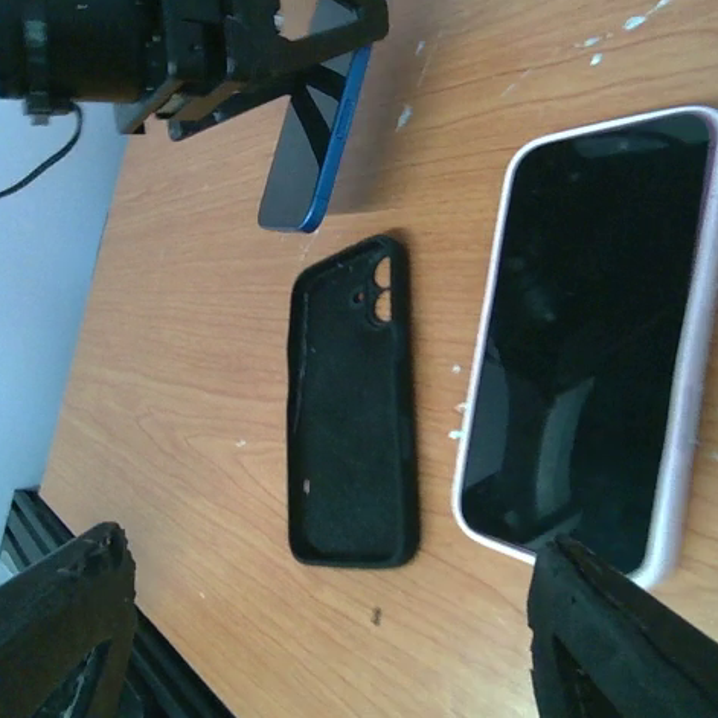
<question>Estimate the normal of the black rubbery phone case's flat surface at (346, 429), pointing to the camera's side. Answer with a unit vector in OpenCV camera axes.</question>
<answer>[-0.73, -0.18, -0.66]</answer>
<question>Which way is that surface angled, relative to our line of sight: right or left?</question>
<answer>left</answer>
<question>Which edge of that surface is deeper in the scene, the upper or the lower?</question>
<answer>the upper edge</answer>
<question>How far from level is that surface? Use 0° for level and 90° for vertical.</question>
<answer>2°</answer>
